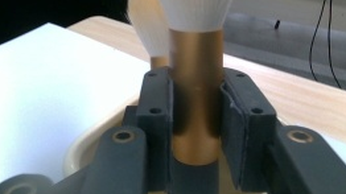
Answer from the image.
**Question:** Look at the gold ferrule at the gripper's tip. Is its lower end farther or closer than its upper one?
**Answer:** farther

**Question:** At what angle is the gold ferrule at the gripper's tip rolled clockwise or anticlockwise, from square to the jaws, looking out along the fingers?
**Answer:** anticlockwise by 1°

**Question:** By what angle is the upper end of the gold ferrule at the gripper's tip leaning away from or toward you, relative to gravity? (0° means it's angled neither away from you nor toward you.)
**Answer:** away from me by 25°

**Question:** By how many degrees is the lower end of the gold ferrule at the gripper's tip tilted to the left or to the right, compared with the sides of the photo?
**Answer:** 0°

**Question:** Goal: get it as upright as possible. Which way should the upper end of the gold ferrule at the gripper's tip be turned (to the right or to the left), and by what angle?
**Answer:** 0°

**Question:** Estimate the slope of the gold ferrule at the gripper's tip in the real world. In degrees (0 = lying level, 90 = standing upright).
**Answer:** 65°

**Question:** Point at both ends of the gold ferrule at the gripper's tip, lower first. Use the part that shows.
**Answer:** 196,163 and 196,30

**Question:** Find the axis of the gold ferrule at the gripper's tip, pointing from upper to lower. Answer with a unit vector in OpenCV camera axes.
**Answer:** x=0.01, y=0.97, z=0.25

